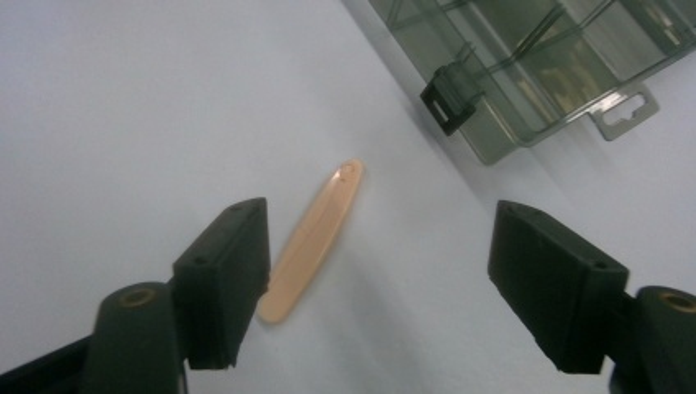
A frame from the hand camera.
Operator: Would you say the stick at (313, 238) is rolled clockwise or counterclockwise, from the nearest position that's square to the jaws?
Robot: clockwise
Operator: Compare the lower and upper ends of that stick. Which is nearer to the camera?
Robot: the lower end
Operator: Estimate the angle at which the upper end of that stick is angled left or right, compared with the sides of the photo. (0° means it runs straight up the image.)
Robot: right by 28 degrees
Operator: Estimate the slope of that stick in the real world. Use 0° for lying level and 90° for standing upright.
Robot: 1 degree
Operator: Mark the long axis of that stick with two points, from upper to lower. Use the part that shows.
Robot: (356, 159) and (268, 323)
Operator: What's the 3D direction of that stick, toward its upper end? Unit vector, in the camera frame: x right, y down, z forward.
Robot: (0.44, -0.83, 0.34)
